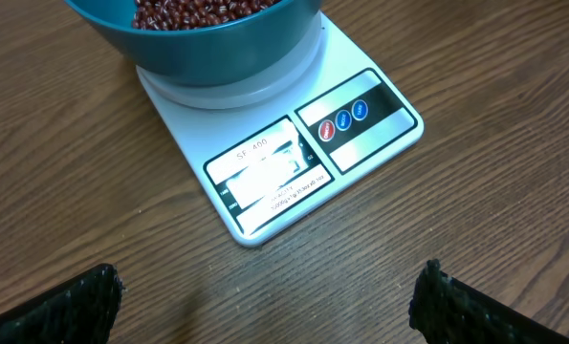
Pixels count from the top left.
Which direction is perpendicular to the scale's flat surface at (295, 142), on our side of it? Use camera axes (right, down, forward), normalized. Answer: x=0.04, y=-0.31, z=-0.95
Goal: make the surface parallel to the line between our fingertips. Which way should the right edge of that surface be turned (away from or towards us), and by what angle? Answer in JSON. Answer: {"turn": "none", "degrees": 0}
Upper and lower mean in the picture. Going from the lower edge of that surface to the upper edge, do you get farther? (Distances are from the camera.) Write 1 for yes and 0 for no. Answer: 1
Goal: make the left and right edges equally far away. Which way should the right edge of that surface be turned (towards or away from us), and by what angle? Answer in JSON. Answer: {"turn": "towards", "degrees": 4}
